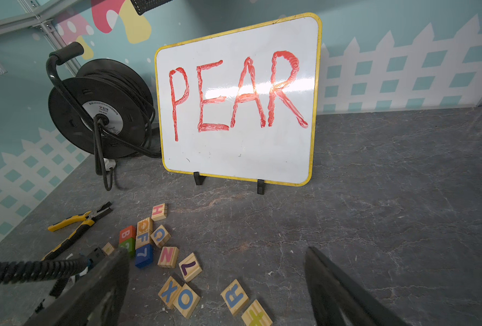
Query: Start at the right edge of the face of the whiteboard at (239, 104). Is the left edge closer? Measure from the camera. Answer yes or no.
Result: No
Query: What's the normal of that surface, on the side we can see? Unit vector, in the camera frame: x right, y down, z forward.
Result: [-0.28, 0.21, -0.94]
